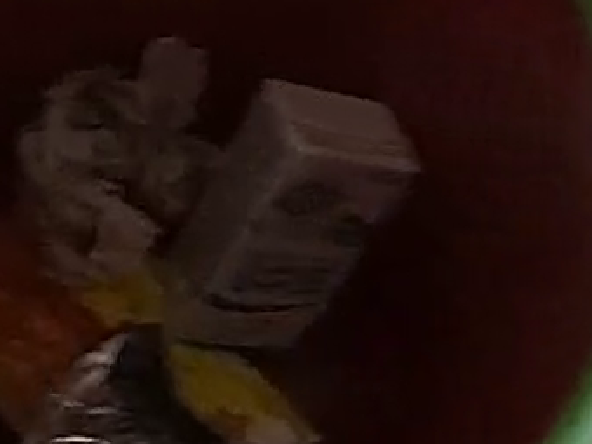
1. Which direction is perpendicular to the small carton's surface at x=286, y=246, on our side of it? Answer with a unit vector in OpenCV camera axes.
[0.21, 0.67, -0.71]
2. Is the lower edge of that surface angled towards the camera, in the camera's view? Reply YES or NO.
NO
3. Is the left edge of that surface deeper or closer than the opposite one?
Closer
